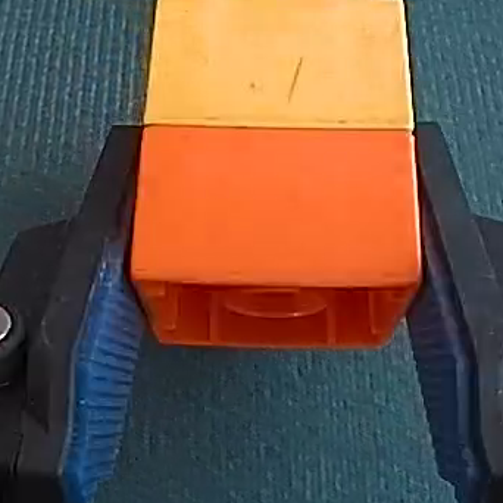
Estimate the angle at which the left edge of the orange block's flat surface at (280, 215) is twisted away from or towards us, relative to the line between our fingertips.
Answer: 0°
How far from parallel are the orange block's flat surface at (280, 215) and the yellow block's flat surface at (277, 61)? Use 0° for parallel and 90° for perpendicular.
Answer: 0°
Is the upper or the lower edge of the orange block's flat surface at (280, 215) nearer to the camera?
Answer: lower
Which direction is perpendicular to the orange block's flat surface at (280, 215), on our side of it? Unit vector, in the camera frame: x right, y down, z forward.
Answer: [-0.01, -0.31, -0.95]
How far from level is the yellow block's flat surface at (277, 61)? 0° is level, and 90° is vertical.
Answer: 8°
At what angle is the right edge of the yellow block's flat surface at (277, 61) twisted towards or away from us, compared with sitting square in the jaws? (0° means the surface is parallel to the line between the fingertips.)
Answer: 0°
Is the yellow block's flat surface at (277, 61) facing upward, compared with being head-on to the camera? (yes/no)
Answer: yes
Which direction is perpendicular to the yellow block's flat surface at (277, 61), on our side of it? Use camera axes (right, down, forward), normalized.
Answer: [-0.01, -0.31, -0.95]
